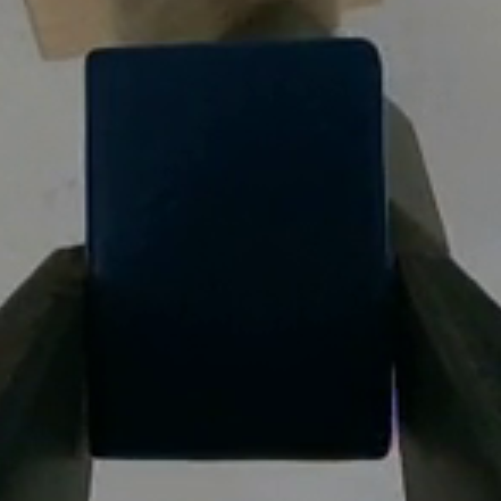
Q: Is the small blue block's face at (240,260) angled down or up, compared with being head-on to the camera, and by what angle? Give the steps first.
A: Normal (right, down, forward): (-0.05, 0.00, -1.00)
Result: 0°
